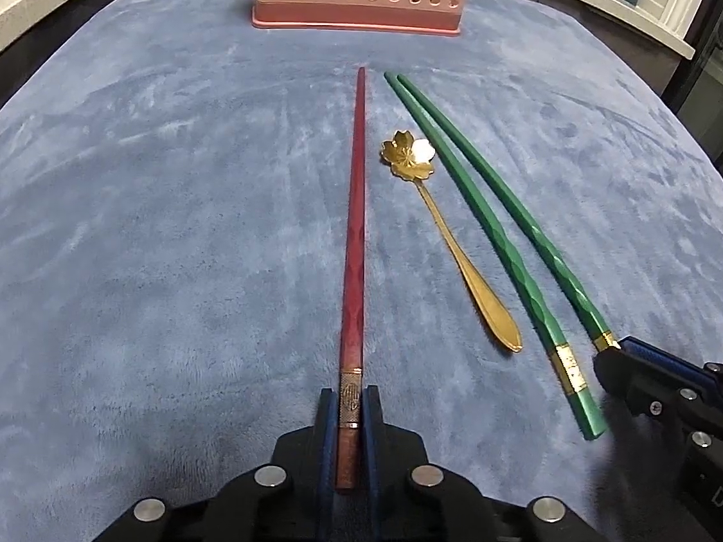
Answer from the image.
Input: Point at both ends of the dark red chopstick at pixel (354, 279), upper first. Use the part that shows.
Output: (361, 67) and (346, 491)
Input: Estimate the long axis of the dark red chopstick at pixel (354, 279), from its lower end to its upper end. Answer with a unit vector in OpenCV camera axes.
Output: (0.02, -0.83, 0.56)
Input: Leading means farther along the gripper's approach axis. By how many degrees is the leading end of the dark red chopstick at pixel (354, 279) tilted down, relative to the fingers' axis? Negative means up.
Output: -45
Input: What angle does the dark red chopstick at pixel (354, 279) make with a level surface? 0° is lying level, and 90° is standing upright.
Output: 0 deg.
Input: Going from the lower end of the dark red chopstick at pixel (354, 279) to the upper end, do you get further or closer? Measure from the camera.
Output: Further.
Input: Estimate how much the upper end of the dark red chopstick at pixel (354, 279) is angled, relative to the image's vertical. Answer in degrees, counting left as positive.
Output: -2
